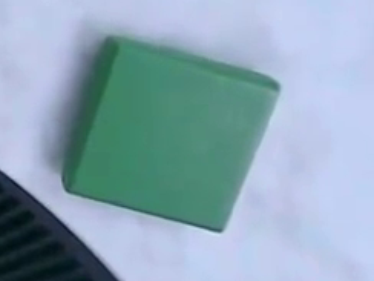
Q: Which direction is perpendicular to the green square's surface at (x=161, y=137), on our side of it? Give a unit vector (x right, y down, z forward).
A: [0.28, 0.36, -0.89]
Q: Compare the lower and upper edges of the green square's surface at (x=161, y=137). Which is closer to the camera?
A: upper
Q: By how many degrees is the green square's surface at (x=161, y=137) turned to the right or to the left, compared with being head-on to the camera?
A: right by 16 degrees
